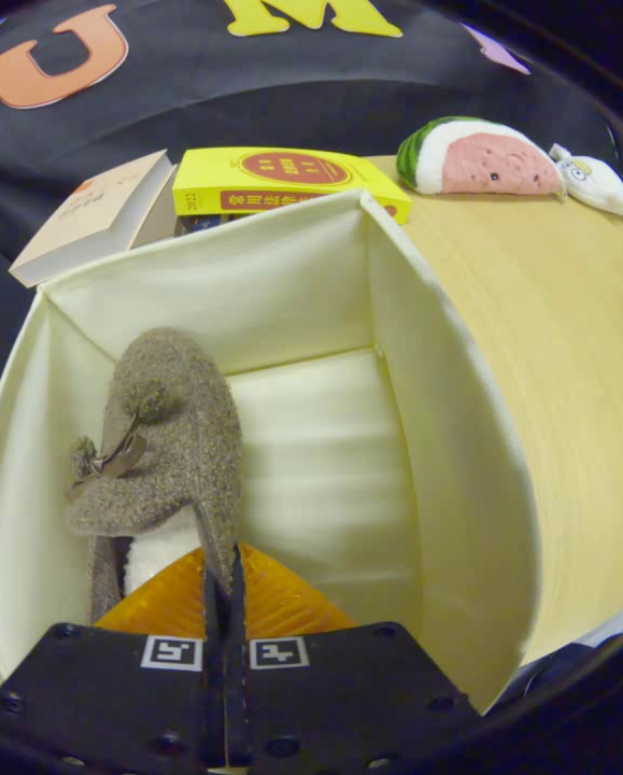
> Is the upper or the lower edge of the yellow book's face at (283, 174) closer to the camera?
Lower
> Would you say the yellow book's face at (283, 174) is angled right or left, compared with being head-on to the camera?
Right
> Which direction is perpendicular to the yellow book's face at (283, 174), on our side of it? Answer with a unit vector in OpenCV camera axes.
[0.19, -0.44, -0.88]
